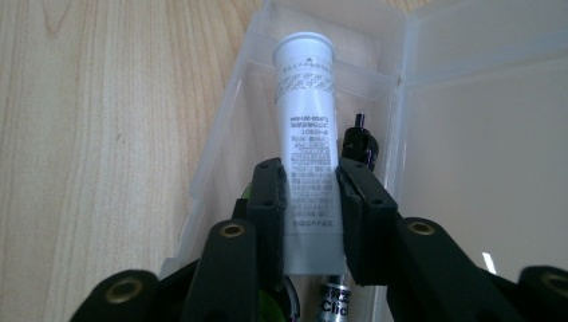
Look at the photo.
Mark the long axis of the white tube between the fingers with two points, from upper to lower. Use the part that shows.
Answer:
(301, 32) and (317, 274)
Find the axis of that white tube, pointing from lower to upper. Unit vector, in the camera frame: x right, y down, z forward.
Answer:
[-0.04, -0.96, 0.28]
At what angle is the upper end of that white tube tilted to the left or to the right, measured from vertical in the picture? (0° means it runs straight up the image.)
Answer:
To the left by 4°.
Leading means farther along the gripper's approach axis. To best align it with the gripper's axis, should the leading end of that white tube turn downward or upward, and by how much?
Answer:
Turn it downward by 56°.
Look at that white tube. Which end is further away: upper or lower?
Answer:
The upper end.
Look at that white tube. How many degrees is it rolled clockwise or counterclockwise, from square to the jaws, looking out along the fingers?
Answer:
Counterclockwise by 3°.
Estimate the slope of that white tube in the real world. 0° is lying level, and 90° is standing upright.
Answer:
1°.
